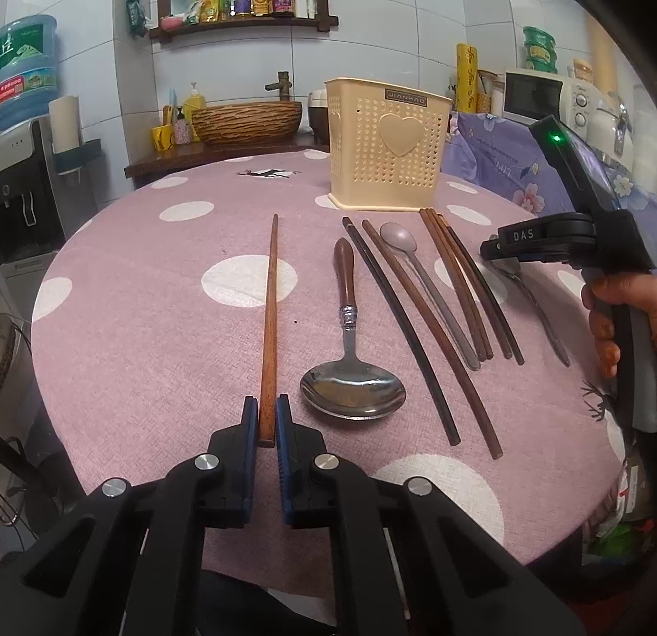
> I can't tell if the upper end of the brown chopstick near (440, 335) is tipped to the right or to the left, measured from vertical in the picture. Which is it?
To the left.
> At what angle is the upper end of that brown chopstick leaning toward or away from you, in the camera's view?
Away from me by 44 degrees.
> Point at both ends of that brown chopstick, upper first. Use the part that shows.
(362, 221) and (498, 458)
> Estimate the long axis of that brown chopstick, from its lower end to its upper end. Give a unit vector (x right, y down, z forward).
(-0.19, -0.65, 0.73)
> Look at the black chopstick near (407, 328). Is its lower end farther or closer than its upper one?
Closer.
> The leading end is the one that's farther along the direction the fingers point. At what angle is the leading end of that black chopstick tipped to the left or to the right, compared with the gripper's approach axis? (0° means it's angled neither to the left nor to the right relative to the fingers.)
To the left by 1 degree.
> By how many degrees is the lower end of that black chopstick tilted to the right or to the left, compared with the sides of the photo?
To the right by 26 degrees.
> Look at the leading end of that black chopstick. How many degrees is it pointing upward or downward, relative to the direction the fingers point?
Upward by 27 degrees.
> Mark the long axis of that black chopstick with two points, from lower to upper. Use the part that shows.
(456, 445) and (343, 217)
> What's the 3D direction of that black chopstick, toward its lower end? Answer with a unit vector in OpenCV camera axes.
(0.18, 0.65, -0.74)
